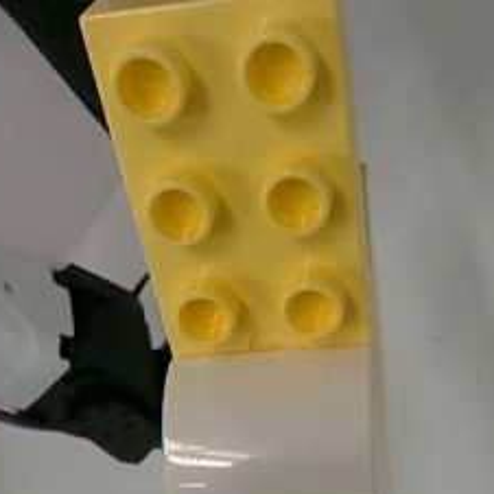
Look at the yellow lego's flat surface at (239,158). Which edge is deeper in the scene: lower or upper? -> The lower edge
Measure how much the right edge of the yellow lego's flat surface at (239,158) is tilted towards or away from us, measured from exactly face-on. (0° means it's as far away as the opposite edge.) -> Towards us by 6 degrees
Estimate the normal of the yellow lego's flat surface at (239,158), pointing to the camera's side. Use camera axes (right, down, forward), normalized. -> (-0.10, 0.38, -0.92)
